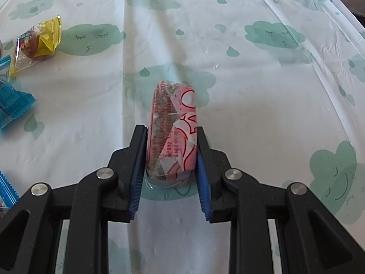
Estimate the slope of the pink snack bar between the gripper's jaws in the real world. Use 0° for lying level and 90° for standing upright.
5 degrees
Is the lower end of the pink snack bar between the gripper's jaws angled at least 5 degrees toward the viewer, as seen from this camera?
yes
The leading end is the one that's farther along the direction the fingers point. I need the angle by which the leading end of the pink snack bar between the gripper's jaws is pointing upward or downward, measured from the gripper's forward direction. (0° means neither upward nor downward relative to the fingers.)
up by 41 degrees
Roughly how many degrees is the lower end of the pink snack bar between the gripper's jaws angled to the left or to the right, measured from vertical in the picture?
left by 2 degrees
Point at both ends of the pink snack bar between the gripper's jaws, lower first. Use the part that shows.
(171, 187) and (174, 81)
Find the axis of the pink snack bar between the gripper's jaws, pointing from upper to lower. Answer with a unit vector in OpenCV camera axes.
x=-0.01, y=0.95, z=-0.31
